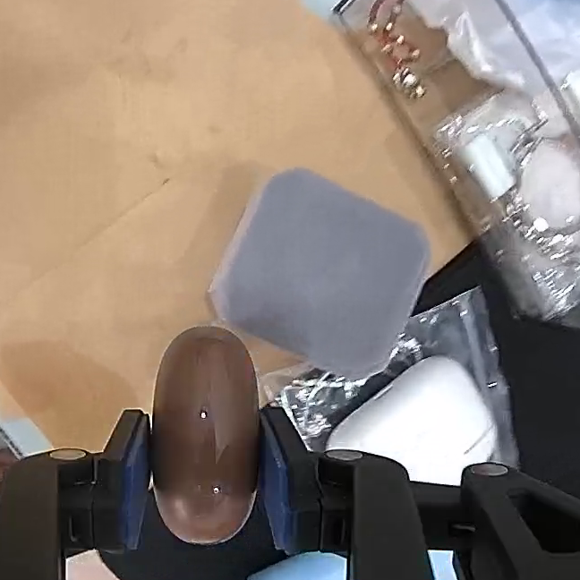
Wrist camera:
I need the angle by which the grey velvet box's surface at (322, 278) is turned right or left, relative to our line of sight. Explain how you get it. Normal (right, down, forward): [0.16, -0.01, -0.99]
Result: right by 12°
